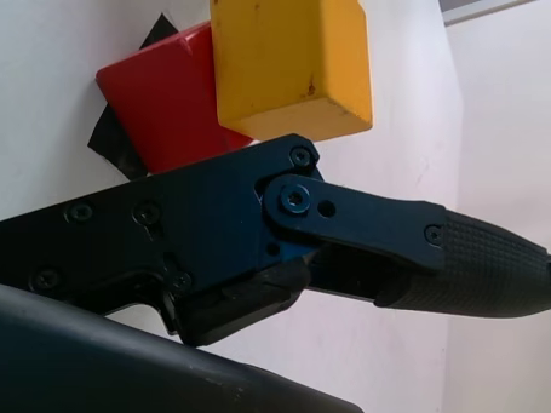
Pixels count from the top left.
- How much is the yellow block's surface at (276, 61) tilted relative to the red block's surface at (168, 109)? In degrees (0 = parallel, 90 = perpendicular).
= 36°
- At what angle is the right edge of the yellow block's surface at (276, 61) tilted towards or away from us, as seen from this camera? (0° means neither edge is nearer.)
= towards by 30°
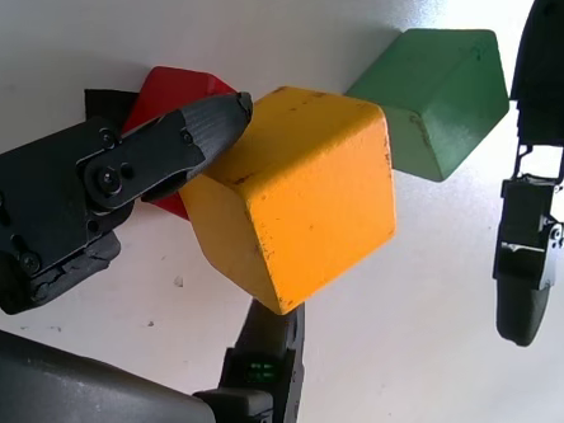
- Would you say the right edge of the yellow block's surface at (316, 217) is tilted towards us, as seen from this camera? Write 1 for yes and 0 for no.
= 0
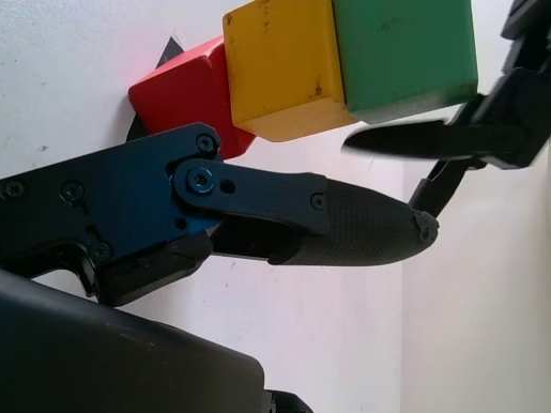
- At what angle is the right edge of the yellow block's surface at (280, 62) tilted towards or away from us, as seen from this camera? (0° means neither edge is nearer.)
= towards by 24°
